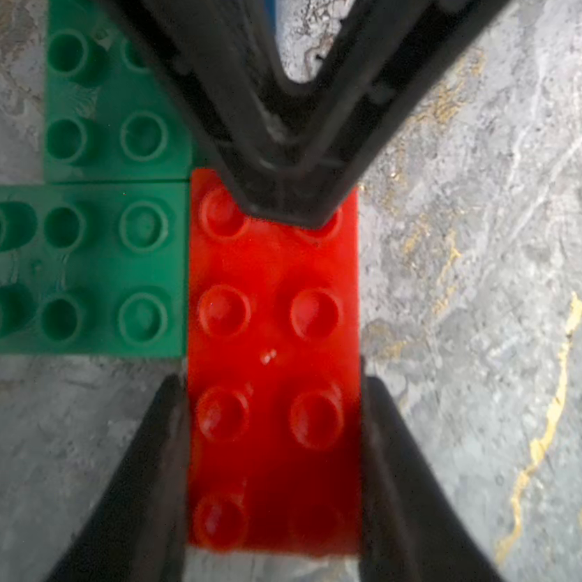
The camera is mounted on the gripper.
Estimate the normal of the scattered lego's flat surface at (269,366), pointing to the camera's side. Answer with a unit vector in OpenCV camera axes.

x=-0.02, y=0.12, z=-0.99

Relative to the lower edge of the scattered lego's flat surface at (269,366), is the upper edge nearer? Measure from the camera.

Yes.

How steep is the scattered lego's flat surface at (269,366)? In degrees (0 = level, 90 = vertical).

5 deg.

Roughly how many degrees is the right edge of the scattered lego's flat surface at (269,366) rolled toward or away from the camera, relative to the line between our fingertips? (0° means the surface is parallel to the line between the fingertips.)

3 deg toward.

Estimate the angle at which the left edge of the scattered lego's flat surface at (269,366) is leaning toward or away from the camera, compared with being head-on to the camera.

4 deg away.

